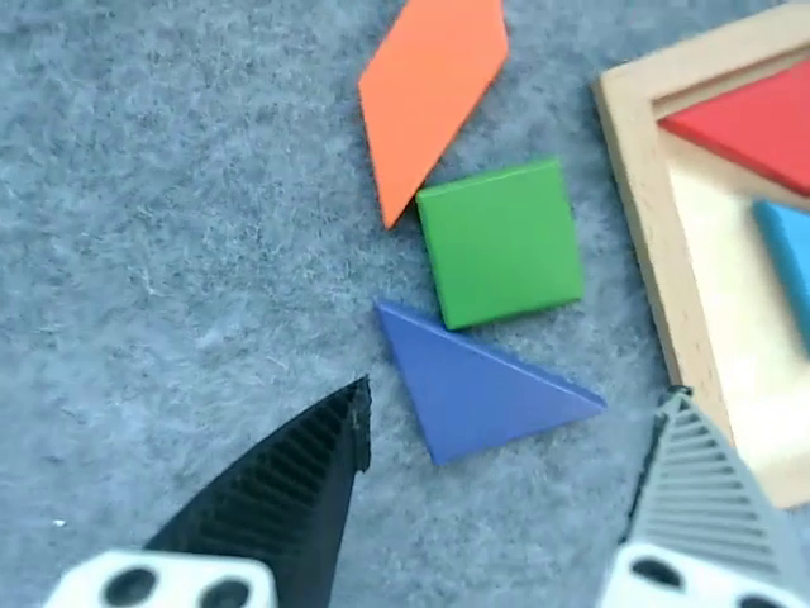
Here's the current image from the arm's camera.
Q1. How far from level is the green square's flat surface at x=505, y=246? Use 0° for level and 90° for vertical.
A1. 2 deg.

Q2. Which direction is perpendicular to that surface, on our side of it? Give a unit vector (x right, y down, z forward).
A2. [-0.02, 0.20, -0.98]

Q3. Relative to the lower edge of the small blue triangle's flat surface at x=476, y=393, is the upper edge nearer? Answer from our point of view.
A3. Yep.

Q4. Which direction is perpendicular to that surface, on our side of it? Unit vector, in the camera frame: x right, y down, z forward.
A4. [-0.03, 0.21, -0.98]

